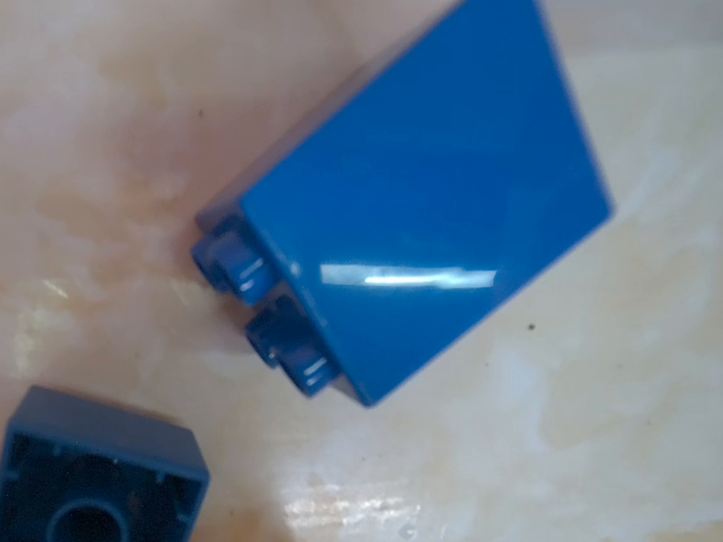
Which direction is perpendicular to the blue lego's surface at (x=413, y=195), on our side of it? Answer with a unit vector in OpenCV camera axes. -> (0.48, 0.07, -0.88)
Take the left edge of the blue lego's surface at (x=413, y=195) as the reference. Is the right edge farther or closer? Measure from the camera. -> farther
